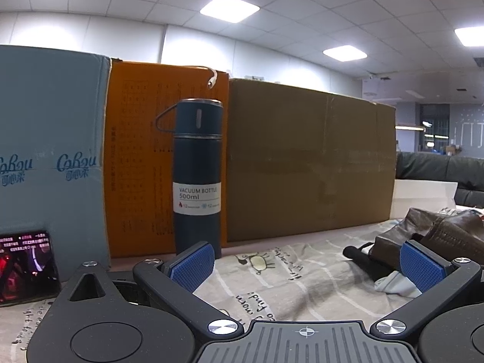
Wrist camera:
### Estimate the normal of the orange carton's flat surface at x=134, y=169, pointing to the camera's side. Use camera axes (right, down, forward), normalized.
[0.33, 0.14, -0.93]

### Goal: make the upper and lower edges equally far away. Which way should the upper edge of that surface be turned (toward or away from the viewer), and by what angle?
turn it 6 degrees away from the viewer

